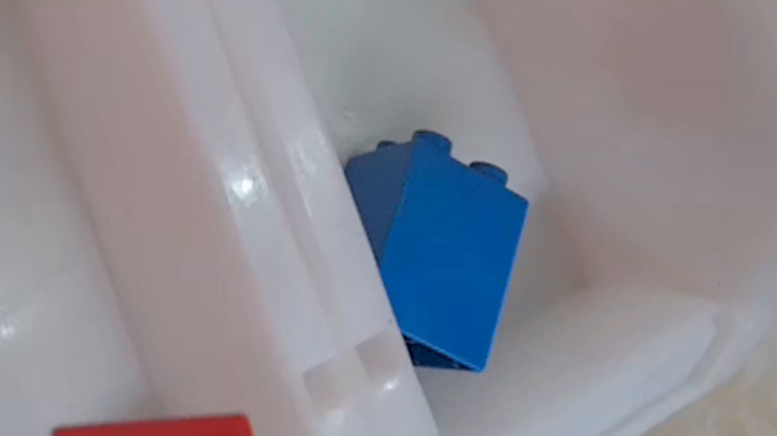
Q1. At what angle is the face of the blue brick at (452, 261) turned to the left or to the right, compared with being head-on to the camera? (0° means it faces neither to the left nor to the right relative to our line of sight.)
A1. 35 degrees to the right.

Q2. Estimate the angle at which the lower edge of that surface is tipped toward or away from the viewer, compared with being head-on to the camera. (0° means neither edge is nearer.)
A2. 4 degrees toward the viewer.

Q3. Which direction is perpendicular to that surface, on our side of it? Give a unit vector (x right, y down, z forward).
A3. x=0.52, y=-0.09, z=-0.85

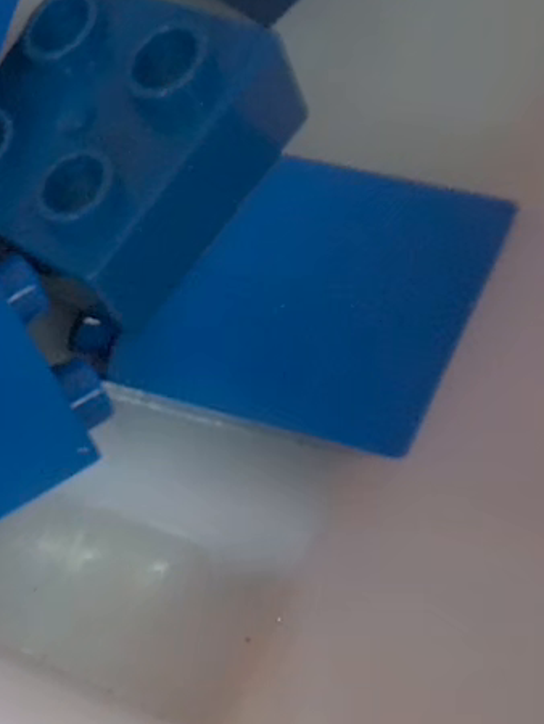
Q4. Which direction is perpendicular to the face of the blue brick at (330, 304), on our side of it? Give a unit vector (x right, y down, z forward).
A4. x=0.28, y=-0.02, z=-0.96

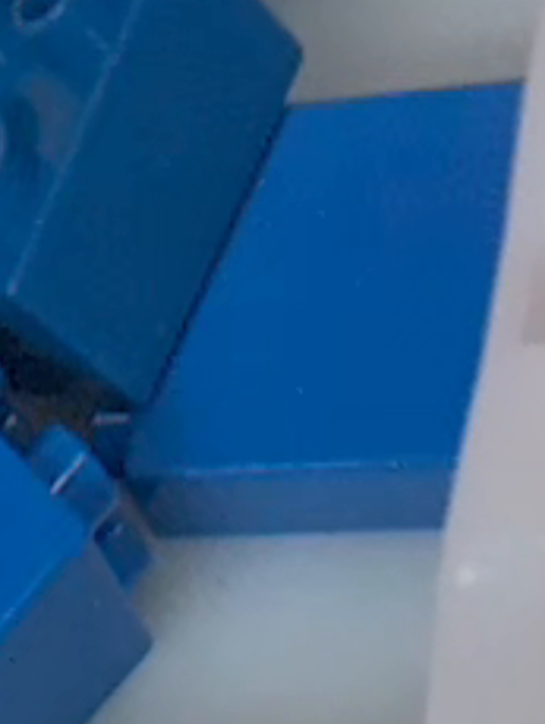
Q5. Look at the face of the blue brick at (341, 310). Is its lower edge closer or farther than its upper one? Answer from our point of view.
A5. Closer.

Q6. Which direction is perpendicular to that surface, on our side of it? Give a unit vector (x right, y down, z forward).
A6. x=-0.16, y=-0.40, z=-0.90

